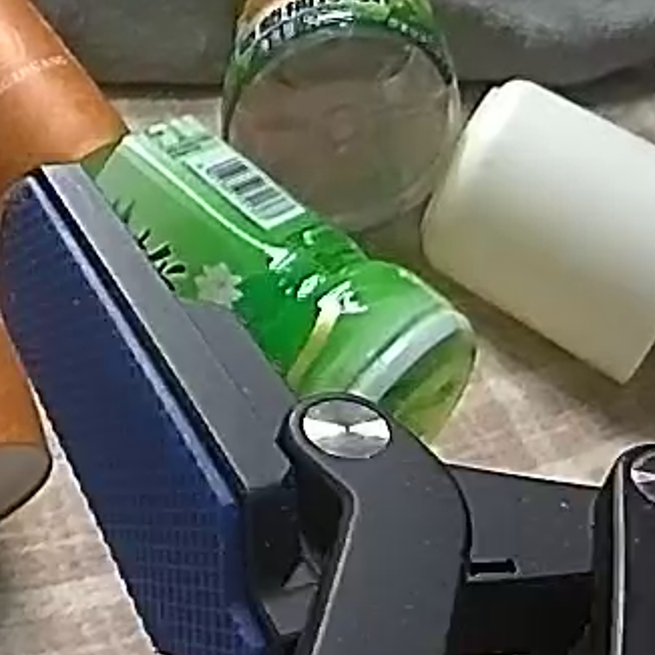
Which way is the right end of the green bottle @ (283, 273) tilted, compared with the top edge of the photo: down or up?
Down.

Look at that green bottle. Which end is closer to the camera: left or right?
Right.

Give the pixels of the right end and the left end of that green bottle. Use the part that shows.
(457, 405) and (106, 141)

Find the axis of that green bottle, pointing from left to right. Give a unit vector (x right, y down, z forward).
x=0.74, y=0.56, z=-0.39

